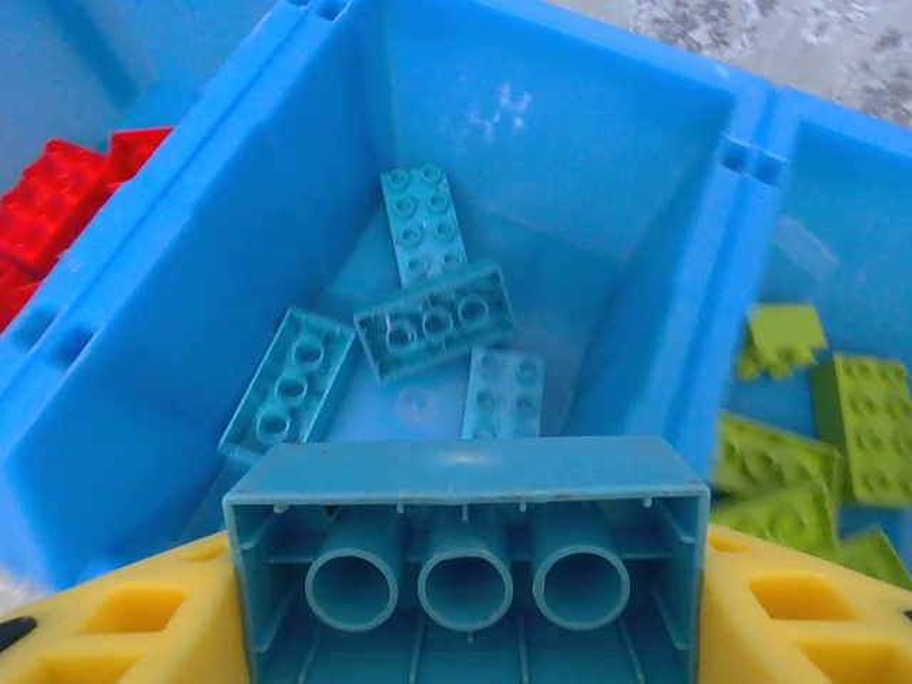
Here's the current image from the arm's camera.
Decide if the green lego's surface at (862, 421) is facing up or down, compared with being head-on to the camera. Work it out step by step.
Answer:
Normal (right, down, forward): x=0.00, y=-0.38, z=-0.93
Result: up
